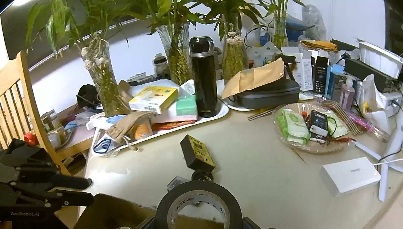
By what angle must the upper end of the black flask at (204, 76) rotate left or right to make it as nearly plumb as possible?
turn it 2° left
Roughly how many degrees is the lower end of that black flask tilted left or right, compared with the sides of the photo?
6° right
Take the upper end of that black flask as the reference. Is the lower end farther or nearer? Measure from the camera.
farther
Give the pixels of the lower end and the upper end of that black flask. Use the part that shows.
(208, 117) and (200, 36)
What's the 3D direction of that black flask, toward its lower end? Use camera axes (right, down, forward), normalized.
[0.09, 0.88, 0.46]
